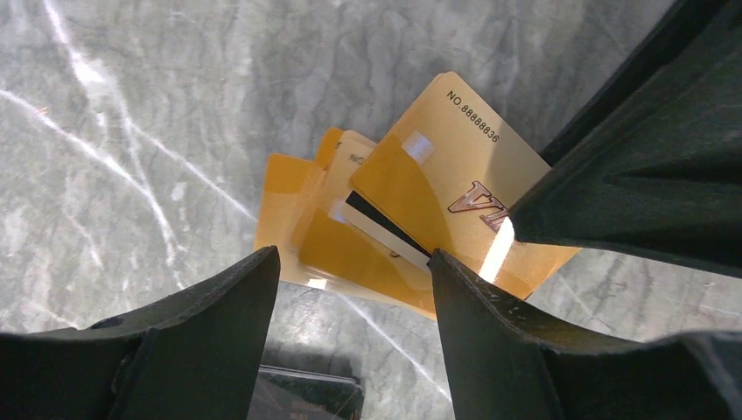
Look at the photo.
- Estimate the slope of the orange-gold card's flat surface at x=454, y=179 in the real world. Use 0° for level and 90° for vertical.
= 1 deg
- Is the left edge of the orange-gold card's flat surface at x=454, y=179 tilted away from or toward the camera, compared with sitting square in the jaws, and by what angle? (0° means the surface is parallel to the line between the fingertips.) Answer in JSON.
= {"direction": "none", "degrees": 0}
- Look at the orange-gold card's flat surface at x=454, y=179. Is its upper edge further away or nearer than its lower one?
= Nearer
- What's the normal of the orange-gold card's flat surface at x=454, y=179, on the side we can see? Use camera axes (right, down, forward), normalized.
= x=-0.01, y=0.22, z=-0.98
